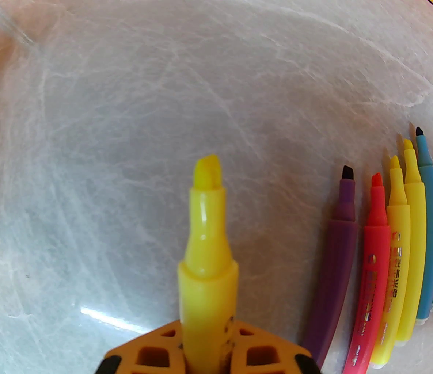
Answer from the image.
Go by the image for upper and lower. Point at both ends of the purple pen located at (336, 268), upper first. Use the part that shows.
(346, 165) and (307, 365)
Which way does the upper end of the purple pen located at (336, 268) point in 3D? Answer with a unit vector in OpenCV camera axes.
x=0.15, y=-0.98, z=0.15
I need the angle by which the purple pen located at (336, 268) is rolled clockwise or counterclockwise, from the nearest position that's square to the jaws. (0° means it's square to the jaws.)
clockwise by 11 degrees
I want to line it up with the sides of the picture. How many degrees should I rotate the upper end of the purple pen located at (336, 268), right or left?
turn it left by 11 degrees
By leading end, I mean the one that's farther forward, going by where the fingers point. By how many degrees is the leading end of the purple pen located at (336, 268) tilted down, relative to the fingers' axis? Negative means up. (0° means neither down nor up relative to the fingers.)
-58
